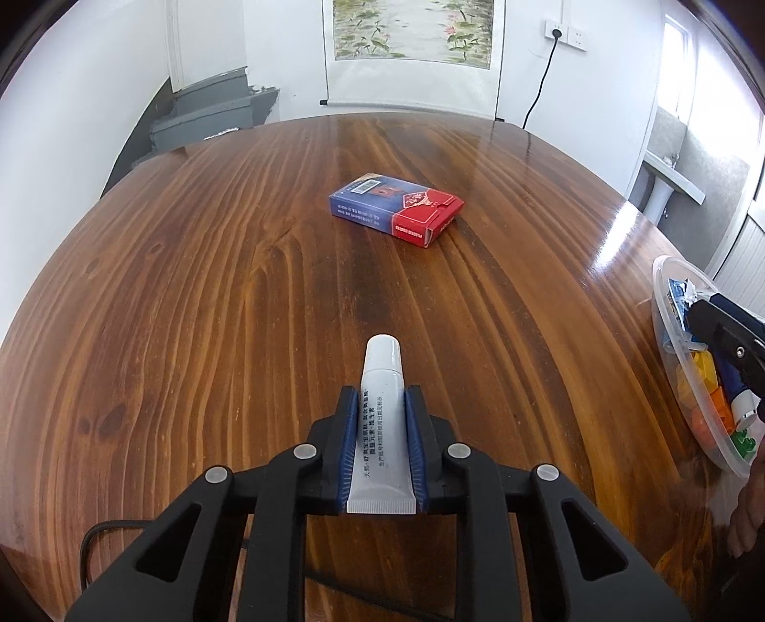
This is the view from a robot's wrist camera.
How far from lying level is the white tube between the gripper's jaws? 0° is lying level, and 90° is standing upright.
18°
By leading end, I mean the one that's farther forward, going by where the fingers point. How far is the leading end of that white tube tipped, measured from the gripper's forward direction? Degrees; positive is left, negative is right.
-1
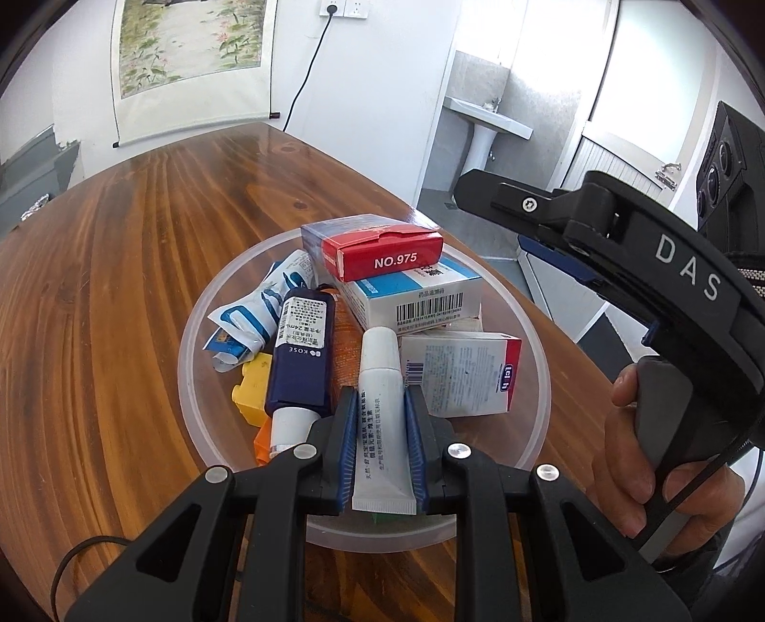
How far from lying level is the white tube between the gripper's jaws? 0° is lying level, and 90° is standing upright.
8°
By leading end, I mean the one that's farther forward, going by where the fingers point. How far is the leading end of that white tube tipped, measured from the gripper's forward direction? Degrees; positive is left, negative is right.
0
